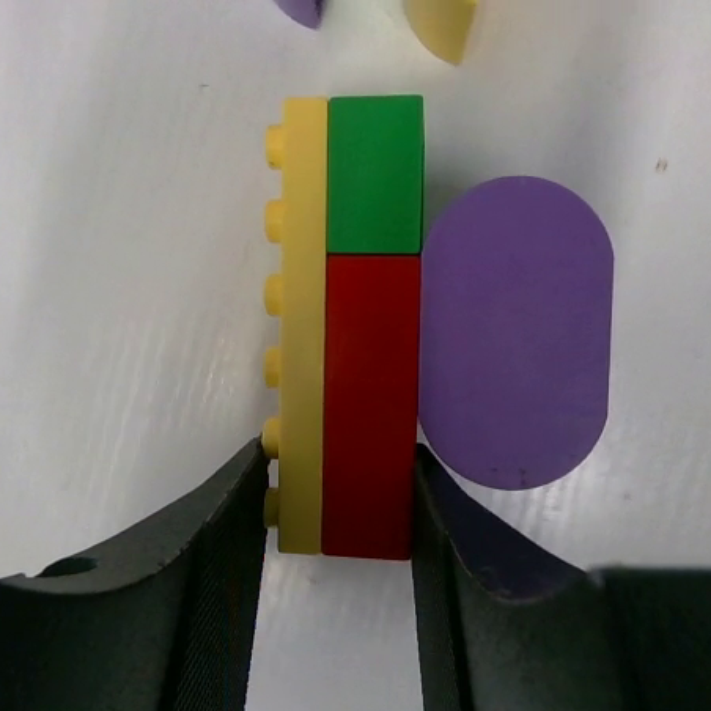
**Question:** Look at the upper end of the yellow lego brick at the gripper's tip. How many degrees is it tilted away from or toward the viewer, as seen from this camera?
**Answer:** 0°

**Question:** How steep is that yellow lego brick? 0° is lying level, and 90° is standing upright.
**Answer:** 1°

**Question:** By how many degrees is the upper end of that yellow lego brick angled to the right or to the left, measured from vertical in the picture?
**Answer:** 2° right

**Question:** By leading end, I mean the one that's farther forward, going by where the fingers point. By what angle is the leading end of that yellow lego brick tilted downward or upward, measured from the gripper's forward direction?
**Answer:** 44° up

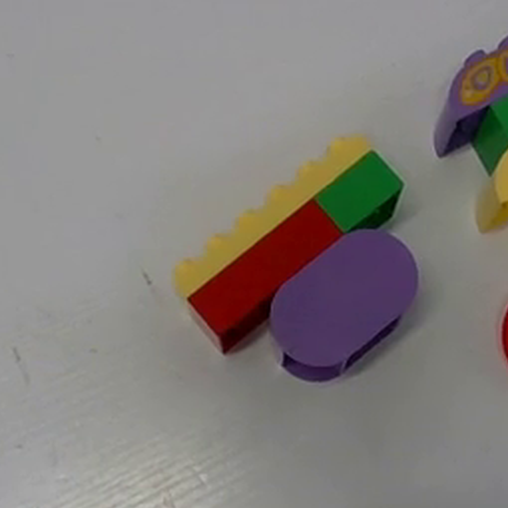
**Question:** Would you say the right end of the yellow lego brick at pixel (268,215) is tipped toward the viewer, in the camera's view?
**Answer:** no

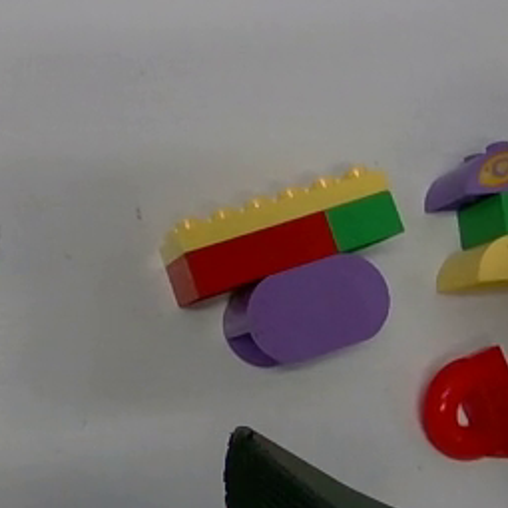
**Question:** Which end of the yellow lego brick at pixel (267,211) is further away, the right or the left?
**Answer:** right

